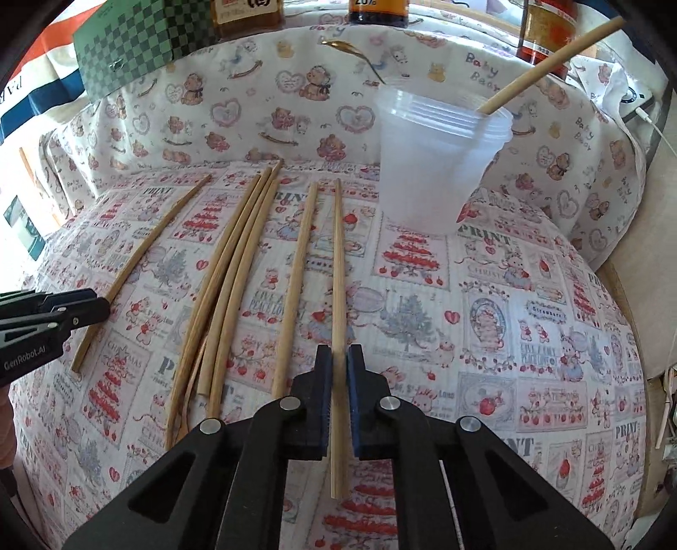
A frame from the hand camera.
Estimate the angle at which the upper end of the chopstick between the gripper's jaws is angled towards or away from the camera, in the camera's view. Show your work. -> Ends: upper (338, 179); lower (339, 498)
Axis, lower to upper (right, down, forward): [0.00, -0.80, 0.60]
Result: away from the camera by 35°
